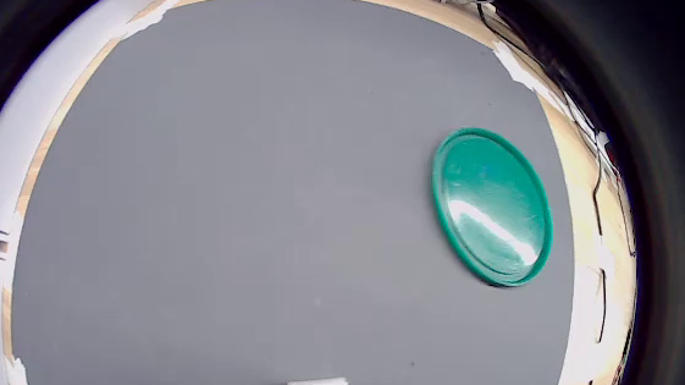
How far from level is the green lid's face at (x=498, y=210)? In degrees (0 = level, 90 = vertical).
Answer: 1°
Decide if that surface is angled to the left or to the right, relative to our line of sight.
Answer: right
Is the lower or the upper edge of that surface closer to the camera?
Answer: lower
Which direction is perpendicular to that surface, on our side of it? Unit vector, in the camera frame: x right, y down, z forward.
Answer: [0.09, -0.35, -0.93]
